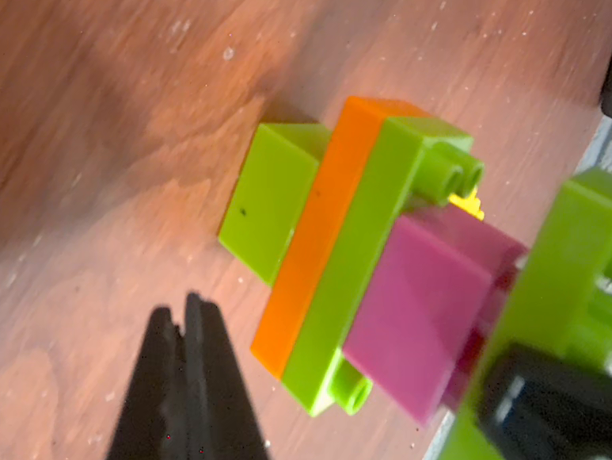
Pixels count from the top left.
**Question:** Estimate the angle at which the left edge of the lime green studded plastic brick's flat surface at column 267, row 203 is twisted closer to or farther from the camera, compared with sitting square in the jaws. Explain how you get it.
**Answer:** Normal (right, down, forward): (-0.44, 0.23, -0.86)
Line between the fingertips: (0.98, -0.04, 0.20)
Result: 38 deg farther.

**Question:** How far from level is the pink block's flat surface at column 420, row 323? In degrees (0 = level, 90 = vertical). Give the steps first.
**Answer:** Normal (right, down, forward): (-0.43, 0.28, -0.86)
Up: (0.75, 0.52, -0.40)
Result: 80 deg.

